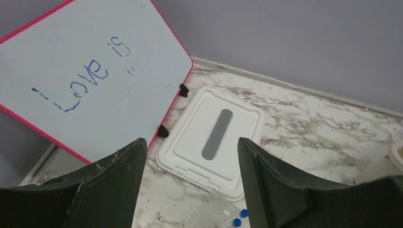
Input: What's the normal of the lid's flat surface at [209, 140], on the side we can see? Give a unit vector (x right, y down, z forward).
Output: [0.17, -0.62, -0.77]
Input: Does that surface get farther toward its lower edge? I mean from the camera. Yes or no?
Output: no
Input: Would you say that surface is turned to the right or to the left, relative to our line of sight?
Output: right
